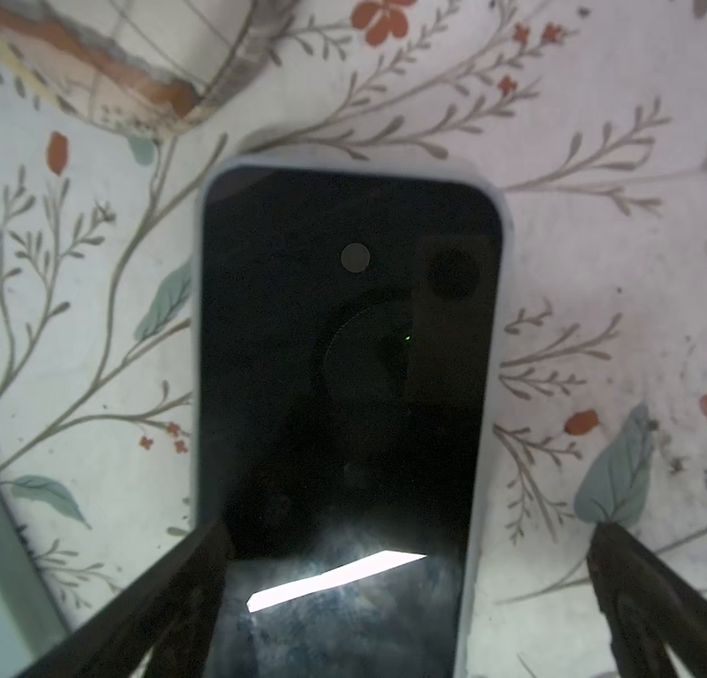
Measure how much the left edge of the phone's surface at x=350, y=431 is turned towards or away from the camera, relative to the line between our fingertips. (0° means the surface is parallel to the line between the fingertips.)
3° away from the camera.

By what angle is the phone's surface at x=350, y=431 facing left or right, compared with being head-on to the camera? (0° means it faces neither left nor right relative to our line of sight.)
13° left.

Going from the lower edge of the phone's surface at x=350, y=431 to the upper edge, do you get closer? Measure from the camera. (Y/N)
Y

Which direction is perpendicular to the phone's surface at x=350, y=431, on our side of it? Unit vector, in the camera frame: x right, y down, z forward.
x=-0.21, y=0.17, z=-0.96

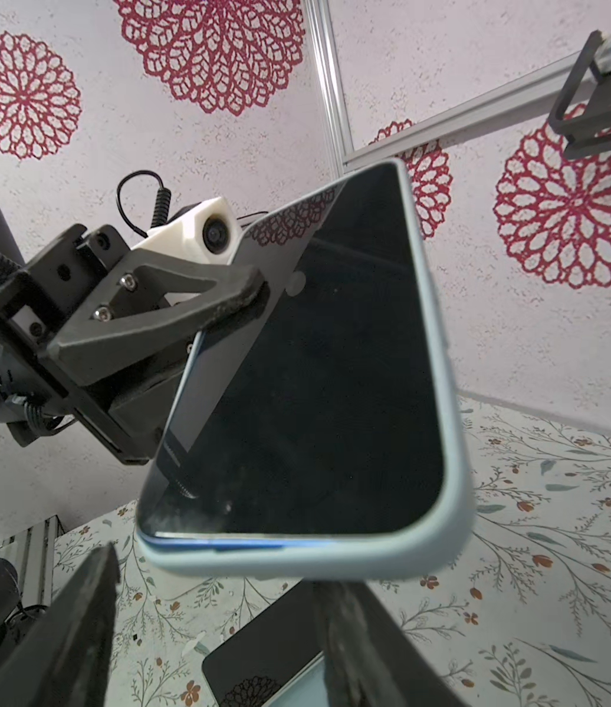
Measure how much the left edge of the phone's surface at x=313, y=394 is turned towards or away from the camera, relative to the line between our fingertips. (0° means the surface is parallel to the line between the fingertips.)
34° away from the camera.

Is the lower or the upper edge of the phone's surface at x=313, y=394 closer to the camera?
The lower edge.

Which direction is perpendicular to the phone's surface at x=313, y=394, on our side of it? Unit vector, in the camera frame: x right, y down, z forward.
x=-0.43, y=-0.67, z=-0.60

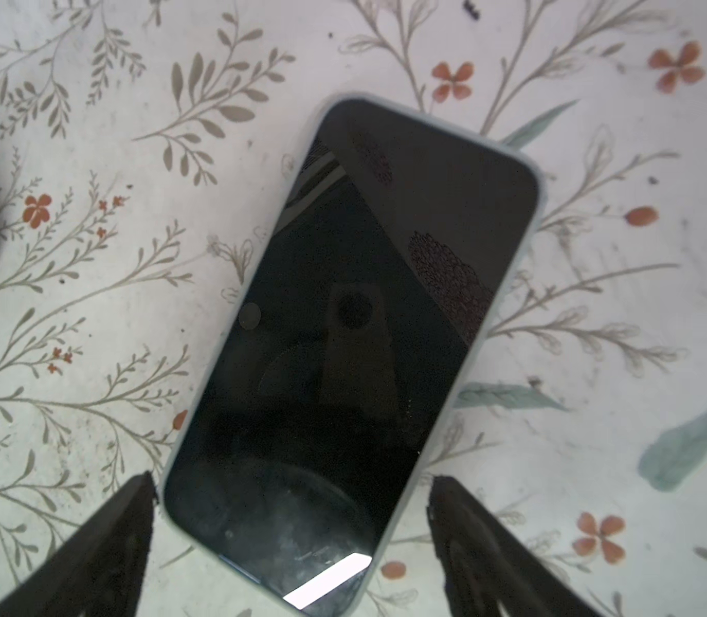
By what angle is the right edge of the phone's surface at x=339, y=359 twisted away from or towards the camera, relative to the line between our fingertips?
10° towards the camera.

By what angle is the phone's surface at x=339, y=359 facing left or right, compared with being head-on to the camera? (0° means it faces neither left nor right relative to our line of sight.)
3° left.

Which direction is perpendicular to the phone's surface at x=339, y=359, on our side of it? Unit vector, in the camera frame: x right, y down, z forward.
x=-0.02, y=0.01, z=-1.00

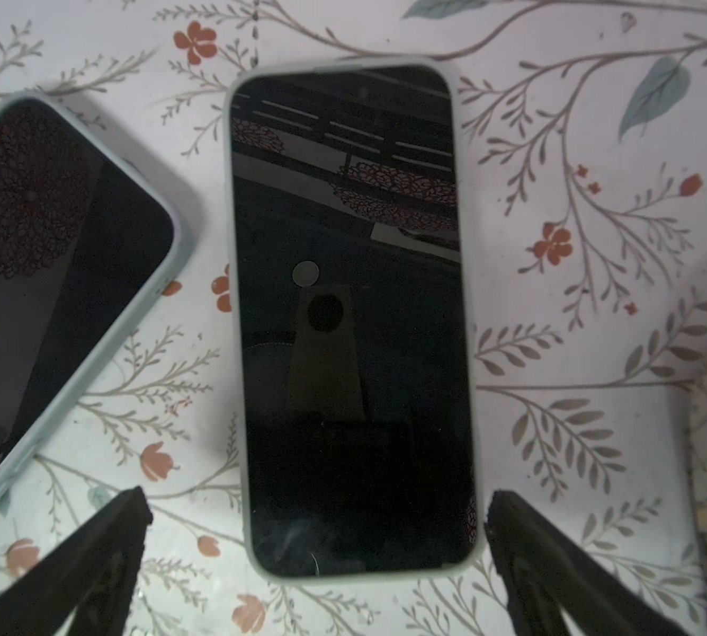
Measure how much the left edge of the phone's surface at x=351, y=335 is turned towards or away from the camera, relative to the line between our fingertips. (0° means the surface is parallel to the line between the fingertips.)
0°.

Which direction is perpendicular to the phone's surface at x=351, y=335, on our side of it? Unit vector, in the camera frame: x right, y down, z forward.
x=0.09, y=-0.03, z=-1.00

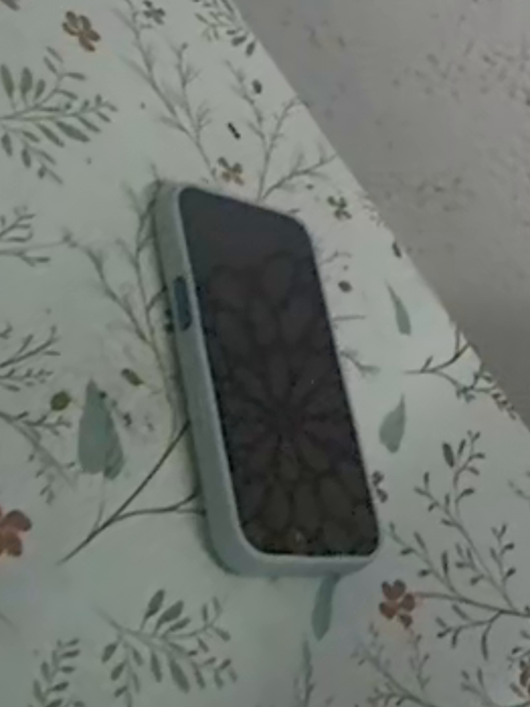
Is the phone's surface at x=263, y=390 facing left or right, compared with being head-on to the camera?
Right.

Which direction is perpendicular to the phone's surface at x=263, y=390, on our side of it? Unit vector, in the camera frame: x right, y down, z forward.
x=0.67, y=-0.46, z=-0.58

